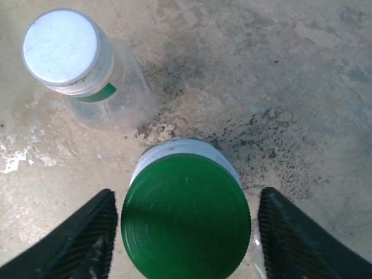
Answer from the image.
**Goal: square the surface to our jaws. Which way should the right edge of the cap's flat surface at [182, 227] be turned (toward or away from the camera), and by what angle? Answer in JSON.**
{"turn": "away", "degrees": 7}

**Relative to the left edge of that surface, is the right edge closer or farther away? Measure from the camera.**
closer

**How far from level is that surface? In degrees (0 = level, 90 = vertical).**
11 degrees

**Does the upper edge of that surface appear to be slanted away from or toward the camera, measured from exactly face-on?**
toward

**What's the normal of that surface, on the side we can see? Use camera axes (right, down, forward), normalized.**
x=-0.14, y=0.09, z=-0.99

